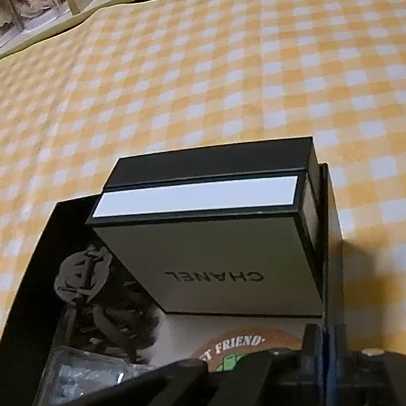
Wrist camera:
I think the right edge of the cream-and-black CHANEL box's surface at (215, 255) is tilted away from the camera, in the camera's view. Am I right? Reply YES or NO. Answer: NO
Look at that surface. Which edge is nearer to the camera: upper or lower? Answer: upper
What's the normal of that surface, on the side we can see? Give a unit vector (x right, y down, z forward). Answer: (-0.27, 0.72, -0.64)
